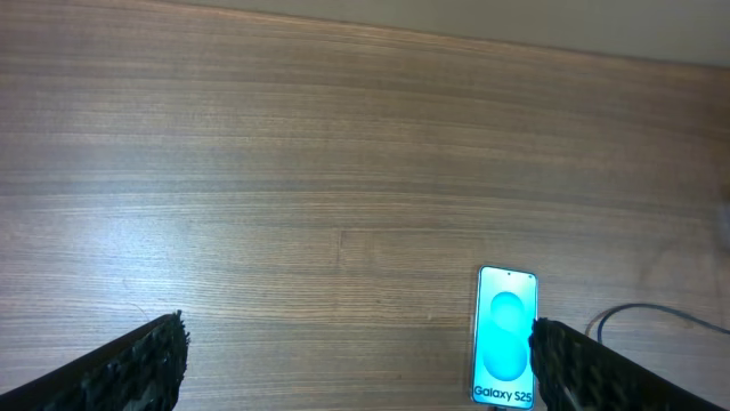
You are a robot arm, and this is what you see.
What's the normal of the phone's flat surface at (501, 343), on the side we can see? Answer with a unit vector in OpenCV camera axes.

[0.12, -0.24, -0.96]

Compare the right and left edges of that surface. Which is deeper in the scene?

Right.

